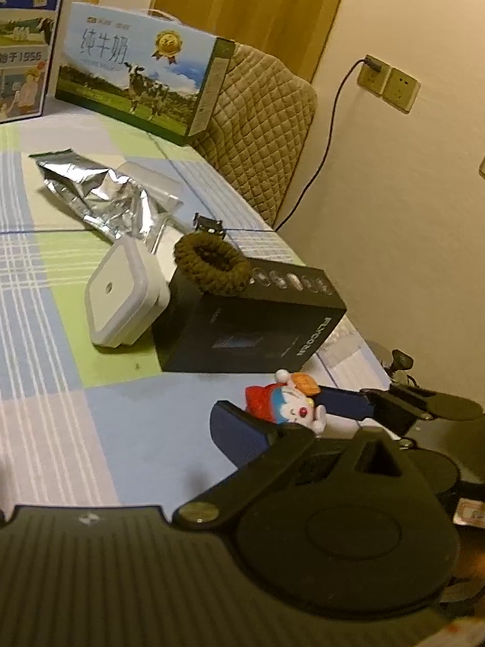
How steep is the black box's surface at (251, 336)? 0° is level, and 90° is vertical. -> 88°.
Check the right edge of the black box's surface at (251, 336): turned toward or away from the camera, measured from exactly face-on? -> Away.
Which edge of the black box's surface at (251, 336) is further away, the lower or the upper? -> Lower.
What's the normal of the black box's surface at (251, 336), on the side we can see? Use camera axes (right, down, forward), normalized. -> (0.33, 0.73, -0.60)
